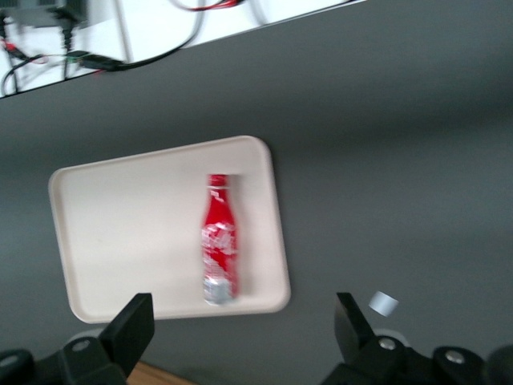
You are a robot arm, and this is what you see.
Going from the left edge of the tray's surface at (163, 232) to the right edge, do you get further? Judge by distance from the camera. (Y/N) N
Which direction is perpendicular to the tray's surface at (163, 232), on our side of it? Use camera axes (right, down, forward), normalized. x=-0.18, y=0.02, z=-0.98
